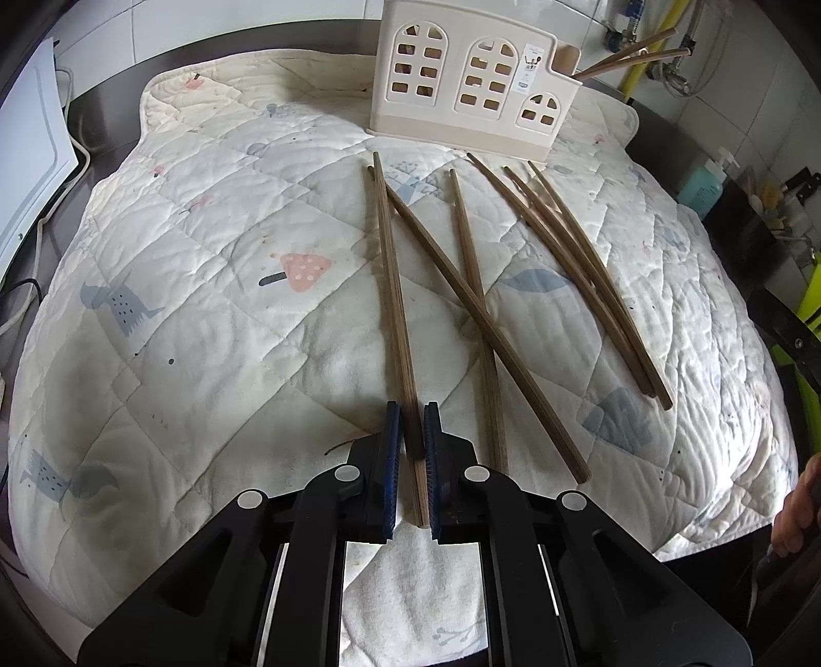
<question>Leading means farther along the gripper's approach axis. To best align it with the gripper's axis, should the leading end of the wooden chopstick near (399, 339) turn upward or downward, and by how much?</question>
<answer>turn it 46° down</answer>
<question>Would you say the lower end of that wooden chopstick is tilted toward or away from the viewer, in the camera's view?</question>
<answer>toward</answer>
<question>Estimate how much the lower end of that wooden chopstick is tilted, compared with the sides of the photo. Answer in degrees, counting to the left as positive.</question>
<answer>-8</answer>
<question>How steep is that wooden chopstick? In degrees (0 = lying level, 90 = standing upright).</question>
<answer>1°</answer>
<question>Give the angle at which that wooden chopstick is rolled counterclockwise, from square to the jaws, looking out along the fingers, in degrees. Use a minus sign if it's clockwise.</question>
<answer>11</answer>
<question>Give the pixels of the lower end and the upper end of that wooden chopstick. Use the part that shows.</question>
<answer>(427, 526) and (376, 151)</answer>
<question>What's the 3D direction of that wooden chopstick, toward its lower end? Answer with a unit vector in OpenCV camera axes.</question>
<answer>(0.13, 0.87, -0.47)</answer>
